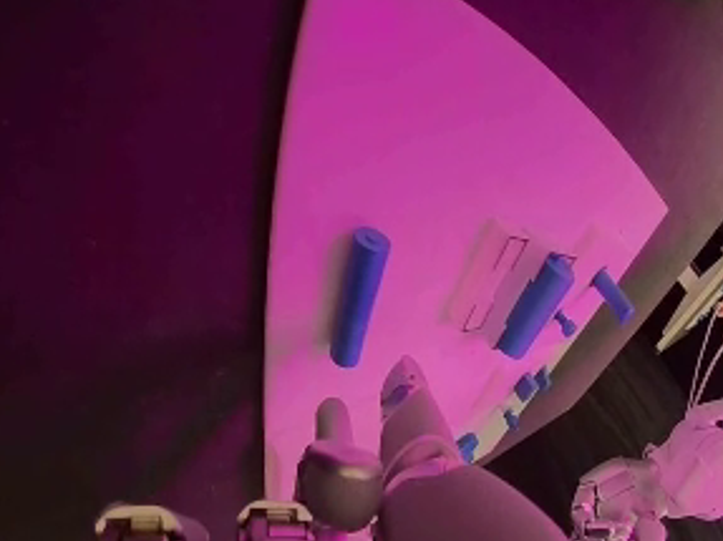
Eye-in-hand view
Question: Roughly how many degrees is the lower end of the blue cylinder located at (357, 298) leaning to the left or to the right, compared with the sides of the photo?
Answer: left by 14 degrees

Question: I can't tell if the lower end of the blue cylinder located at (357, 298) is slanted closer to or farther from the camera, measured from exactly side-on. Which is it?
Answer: farther

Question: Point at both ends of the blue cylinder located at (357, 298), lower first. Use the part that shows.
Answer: (341, 366) and (375, 229)

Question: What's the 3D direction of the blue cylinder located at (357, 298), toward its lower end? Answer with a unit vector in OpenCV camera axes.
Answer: (-0.25, 0.83, 0.50)

